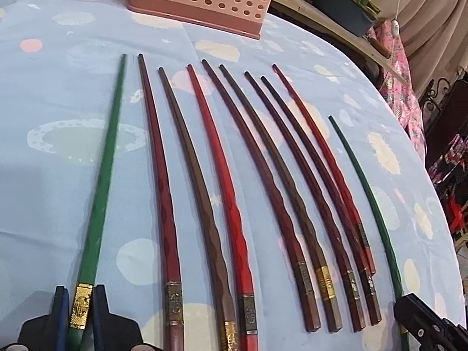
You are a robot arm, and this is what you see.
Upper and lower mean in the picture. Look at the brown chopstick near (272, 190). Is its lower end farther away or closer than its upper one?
Closer
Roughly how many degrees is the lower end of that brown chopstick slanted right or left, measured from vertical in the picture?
22 degrees right
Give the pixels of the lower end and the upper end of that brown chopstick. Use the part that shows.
(313, 331) and (203, 60)
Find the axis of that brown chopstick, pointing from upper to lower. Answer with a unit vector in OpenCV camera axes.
[0.31, 0.79, -0.53]
